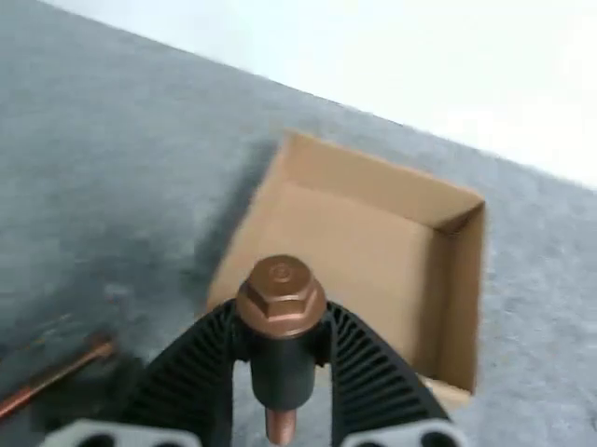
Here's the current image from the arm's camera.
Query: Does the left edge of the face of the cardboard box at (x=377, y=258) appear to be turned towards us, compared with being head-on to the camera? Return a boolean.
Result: true
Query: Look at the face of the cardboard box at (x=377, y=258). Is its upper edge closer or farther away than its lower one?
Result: farther away
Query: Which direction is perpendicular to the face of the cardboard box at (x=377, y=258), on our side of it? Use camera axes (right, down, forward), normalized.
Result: (0.15, -0.53, -0.83)
